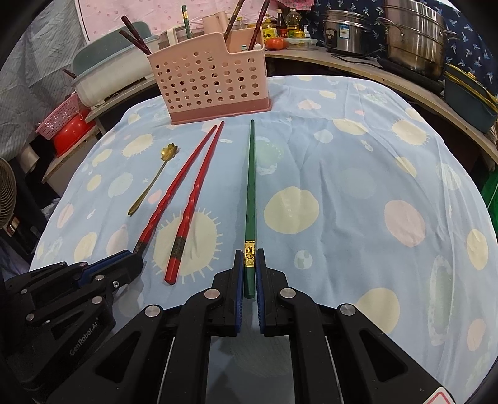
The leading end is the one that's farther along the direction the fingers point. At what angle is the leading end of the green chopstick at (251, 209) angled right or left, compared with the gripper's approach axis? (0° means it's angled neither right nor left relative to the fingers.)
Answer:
1 degree right
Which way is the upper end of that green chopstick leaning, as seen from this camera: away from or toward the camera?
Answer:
away from the camera
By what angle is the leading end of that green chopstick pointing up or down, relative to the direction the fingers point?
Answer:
34 degrees up
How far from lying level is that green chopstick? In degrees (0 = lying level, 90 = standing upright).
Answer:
4 degrees
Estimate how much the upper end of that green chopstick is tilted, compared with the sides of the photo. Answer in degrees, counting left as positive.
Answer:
-1
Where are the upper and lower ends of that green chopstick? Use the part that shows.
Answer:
(252, 119) and (249, 298)
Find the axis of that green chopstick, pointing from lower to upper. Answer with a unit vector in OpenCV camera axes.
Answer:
x=0.02, y=-0.73, z=0.68
